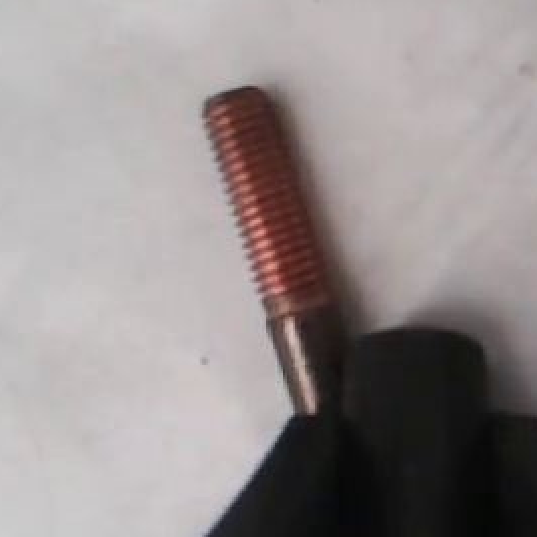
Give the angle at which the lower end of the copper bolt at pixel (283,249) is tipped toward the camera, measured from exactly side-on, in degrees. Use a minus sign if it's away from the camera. -6
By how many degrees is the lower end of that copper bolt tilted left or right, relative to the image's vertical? 17° right
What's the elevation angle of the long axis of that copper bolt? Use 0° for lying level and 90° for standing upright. 0°
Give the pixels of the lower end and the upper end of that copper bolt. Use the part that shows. (330,407) and (236,90)
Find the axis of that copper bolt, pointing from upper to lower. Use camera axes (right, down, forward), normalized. [0.29, 0.95, 0.12]
